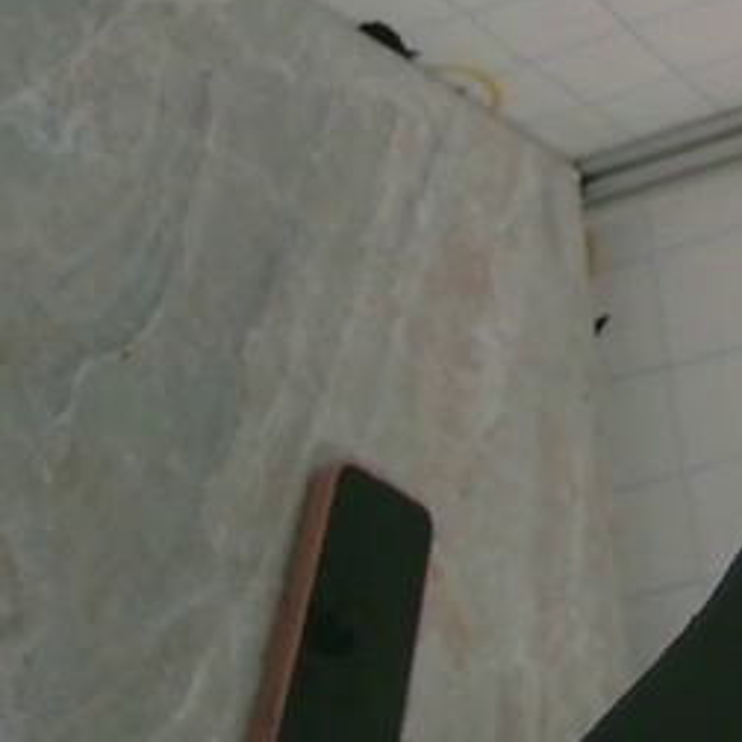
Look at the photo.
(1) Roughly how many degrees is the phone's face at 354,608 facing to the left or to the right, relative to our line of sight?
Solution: right by 52°
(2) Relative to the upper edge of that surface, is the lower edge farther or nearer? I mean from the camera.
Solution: nearer
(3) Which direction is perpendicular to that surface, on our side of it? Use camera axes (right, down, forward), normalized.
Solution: [0.79, -0.21, -0.58]
